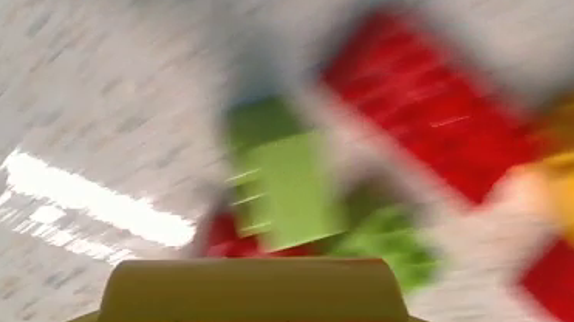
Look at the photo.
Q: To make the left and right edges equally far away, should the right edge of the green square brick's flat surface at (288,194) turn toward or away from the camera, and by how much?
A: turn it 13 degrees toward the camera
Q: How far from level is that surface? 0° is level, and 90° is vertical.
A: 2 degrees
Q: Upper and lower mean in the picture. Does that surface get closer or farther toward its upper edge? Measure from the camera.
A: closer
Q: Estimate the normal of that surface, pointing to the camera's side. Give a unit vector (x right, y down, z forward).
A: [0.20, 0.38, -0.90]
